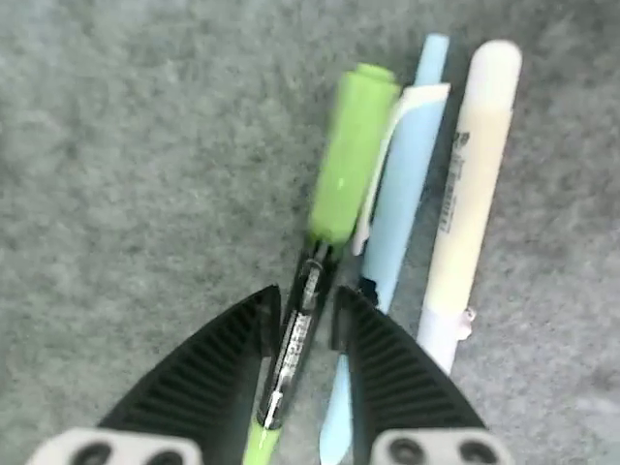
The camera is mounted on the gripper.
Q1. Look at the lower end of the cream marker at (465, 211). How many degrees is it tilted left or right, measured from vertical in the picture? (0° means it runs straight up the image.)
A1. 12 degrees left

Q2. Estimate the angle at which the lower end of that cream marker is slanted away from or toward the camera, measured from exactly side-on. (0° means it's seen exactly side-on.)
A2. 18 degrees away

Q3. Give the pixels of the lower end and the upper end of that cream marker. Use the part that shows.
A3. (431, 368) and (503, 40)

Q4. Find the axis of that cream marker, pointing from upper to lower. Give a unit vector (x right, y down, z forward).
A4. [-0.08, 0.93, 0.37]

